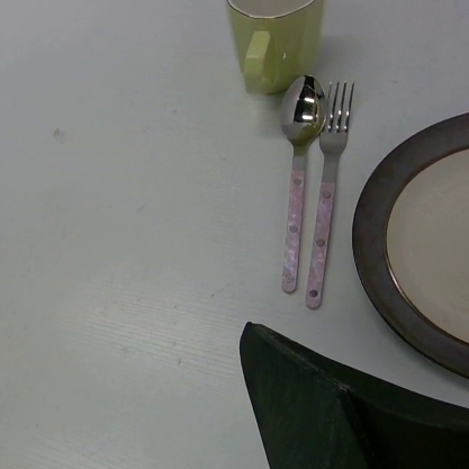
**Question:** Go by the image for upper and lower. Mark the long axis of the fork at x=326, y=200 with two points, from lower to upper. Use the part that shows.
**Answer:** x=311, y=308 and x=342, y=82

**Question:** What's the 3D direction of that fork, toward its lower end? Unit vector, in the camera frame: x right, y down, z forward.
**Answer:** (-0.16, 0.92, -0.37)

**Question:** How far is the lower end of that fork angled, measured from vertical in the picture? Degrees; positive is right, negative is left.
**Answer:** -8

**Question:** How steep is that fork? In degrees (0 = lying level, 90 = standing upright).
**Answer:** 1 degree.

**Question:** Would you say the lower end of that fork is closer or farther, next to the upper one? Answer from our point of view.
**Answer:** Closer.

